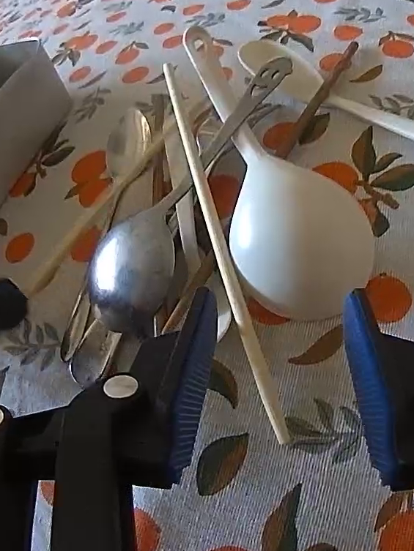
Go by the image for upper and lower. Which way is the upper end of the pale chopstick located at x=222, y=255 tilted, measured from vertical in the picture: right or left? Left.
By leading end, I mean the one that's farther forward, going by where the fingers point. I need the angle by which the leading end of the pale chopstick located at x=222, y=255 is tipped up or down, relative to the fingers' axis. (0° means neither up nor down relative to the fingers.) Up by 39°.
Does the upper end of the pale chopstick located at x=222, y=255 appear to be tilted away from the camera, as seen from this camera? Yes.
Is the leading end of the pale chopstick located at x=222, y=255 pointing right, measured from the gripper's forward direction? No.
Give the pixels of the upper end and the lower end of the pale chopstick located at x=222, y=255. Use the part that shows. x=167, y=63 and x=287, y=444
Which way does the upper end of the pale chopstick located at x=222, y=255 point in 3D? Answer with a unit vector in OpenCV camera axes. (-0.24, -0.86, 0.45)
